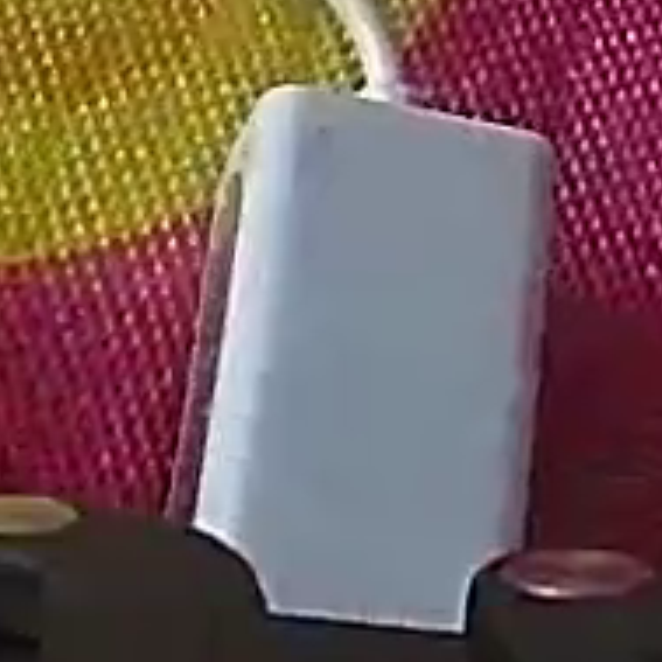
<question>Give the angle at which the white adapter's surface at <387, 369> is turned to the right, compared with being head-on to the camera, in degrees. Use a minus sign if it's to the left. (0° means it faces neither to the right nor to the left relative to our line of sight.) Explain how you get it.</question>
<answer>Normal (right, down, forward): x=0.26, y=-0.38, z=-0.89
Result: 18</answer>
